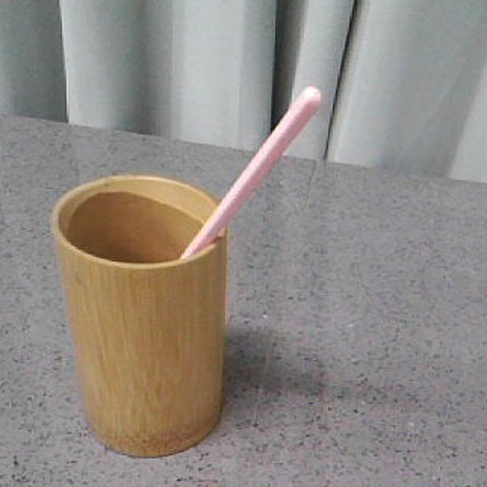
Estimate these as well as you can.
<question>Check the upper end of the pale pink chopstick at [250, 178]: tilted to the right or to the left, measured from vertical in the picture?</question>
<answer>To the right.</answer>
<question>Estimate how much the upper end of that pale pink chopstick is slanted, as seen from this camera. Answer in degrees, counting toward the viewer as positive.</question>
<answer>39</answer>
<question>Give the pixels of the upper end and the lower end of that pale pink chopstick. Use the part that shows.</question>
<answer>[318, 90] and [185, 262]</answer>
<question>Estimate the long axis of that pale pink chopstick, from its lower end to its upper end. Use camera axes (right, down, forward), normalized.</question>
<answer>(0.48, -0.56, -0.67)</answer>
